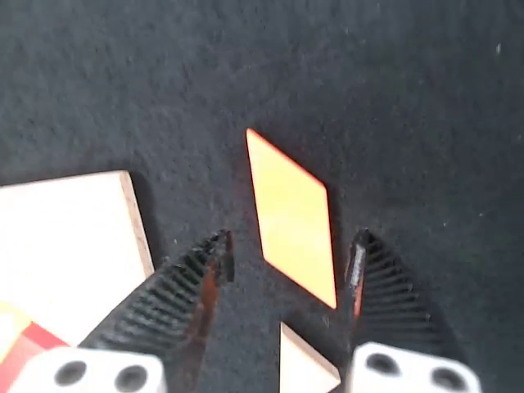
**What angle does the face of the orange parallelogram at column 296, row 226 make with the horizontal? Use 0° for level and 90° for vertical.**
5°

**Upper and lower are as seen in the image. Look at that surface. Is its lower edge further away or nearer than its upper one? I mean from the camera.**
further away

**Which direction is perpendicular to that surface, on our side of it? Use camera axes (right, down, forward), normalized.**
[-0.15, 0.30, -0.94]

